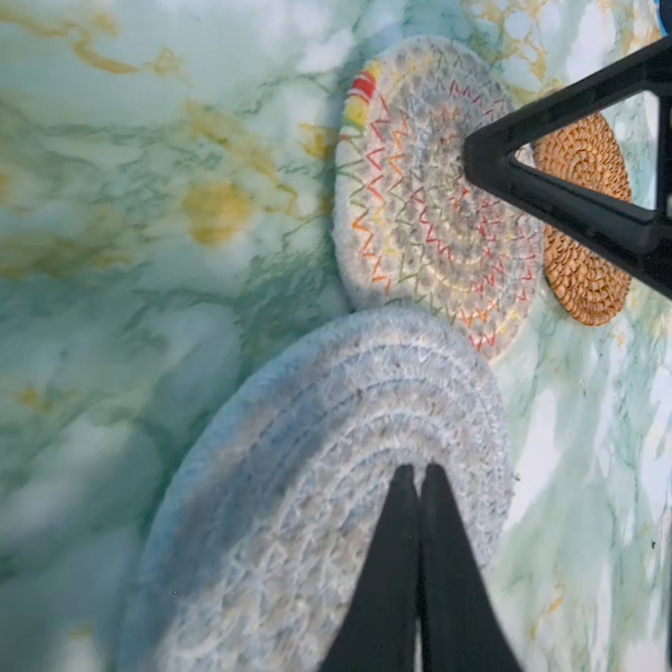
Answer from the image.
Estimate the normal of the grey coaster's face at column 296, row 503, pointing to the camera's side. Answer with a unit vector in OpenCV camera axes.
[0.64, 0.10, -0.77]
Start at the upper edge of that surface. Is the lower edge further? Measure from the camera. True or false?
true
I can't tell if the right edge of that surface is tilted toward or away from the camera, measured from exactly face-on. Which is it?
away from the camera
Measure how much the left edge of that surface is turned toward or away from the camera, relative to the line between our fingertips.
48 degrees toward the camera
